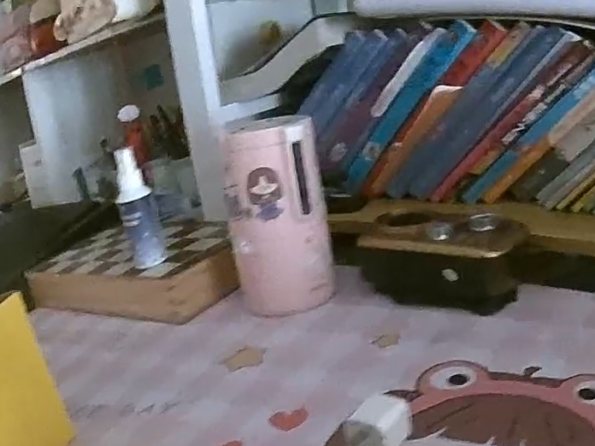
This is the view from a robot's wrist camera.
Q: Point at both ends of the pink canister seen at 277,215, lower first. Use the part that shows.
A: 294,314 and 263,117
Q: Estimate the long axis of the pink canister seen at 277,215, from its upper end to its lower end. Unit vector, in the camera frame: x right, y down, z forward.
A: (0.16, 0.95, 0.26)
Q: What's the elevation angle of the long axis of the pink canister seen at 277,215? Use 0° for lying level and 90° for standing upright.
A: 88 deg
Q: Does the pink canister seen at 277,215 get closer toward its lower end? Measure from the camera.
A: nope
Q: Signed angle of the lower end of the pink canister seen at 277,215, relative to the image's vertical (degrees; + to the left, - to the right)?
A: -9
